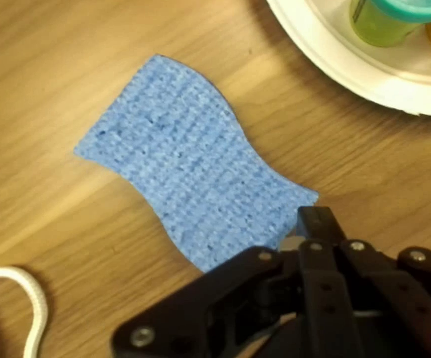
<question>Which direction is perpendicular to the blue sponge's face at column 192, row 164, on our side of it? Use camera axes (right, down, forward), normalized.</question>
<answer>x=-0.04, y=0.01, z=-1.00</answer>
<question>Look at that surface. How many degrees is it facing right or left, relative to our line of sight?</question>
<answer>6° left</answer>
